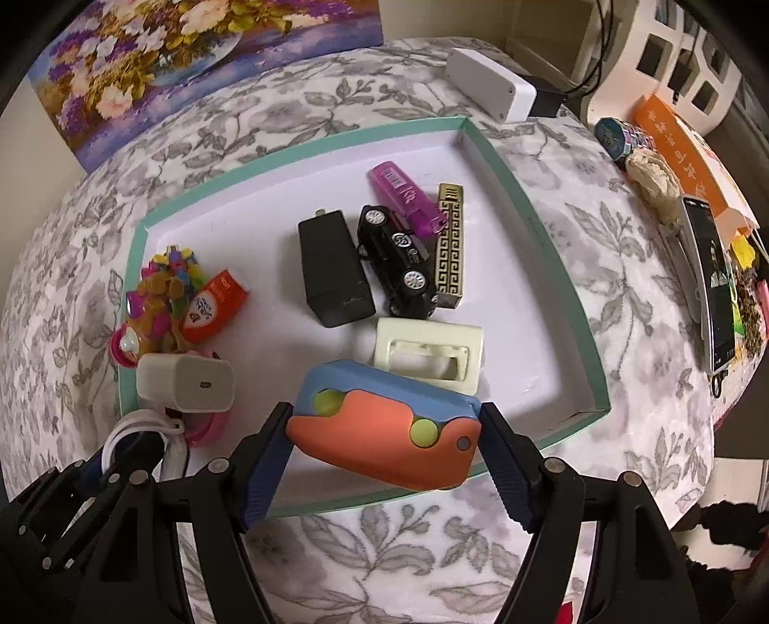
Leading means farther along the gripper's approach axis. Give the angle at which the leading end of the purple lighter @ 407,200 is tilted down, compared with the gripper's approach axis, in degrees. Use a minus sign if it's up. -41
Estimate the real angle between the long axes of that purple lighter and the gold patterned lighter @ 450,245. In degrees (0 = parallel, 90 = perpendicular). 35°
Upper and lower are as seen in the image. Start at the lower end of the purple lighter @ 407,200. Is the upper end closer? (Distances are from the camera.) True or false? False
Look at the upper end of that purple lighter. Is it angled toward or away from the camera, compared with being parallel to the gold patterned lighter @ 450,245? Away
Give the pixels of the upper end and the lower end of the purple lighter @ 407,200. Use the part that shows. 375,166 and 439,235
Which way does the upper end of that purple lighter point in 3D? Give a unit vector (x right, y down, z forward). (-0.37, -0.74, 0.56)
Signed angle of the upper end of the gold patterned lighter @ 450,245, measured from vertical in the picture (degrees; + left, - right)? -3
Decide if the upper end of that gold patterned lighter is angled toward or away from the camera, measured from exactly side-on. Away
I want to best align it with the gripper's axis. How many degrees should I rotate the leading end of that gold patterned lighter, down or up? Turn it down by 60°
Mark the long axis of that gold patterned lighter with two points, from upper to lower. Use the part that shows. 453,183 and 446,308
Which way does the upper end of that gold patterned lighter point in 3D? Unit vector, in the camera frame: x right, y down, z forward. (0.15, -0.94, 0.32)
